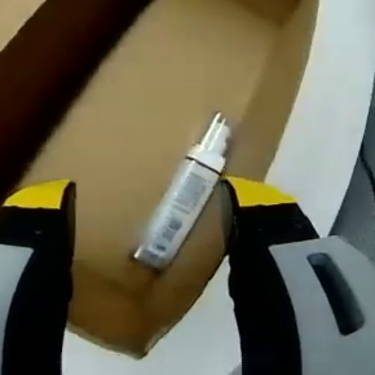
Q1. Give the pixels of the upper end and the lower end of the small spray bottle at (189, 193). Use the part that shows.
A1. (227, 117) and (146, 265)

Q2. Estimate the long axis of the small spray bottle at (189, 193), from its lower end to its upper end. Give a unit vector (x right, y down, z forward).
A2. x=0.45, y=-0.88, z=0.12

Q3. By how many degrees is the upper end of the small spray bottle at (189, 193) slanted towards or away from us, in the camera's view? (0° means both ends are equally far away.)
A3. away from us by 6 degrees

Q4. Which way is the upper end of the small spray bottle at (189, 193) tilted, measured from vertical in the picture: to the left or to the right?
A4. to the right

